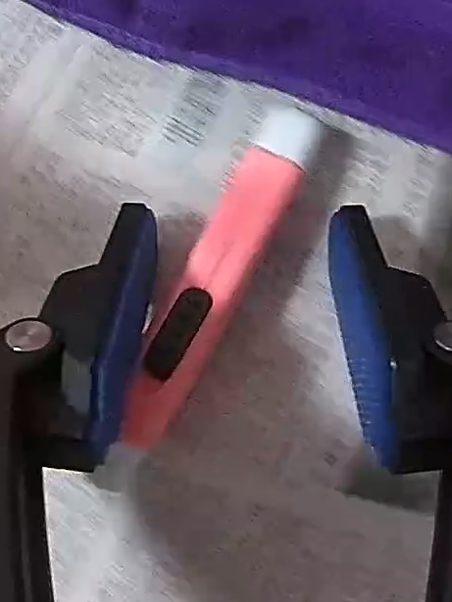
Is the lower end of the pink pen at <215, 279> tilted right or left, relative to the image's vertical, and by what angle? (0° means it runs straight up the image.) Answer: 27 degrees left
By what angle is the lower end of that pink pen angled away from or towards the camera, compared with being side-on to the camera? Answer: 12 degrees towards
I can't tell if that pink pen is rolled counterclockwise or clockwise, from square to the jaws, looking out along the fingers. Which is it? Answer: Clockwise
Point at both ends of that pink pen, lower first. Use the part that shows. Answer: <129, 444> and <296, 110>
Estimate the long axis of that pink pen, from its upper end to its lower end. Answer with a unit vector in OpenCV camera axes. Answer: [-0.43, 0.89, -0.16]
